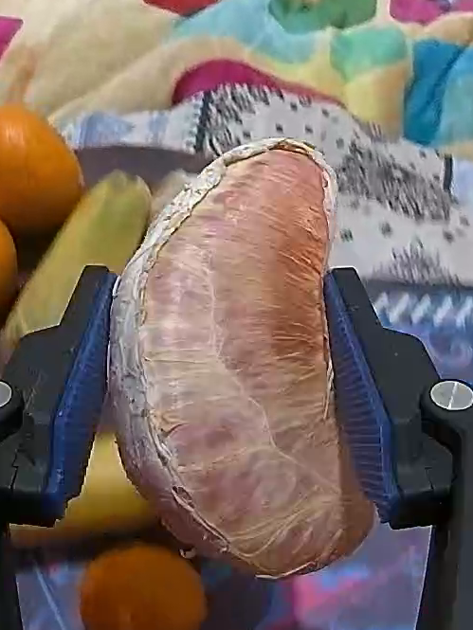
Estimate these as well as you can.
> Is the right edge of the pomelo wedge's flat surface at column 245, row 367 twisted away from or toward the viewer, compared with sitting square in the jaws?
Away
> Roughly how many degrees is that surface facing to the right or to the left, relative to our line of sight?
20 deg right
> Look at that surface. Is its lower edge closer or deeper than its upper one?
Closer
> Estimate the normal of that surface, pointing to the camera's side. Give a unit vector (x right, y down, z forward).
x=0.32, y=-0.31, z=-0.89
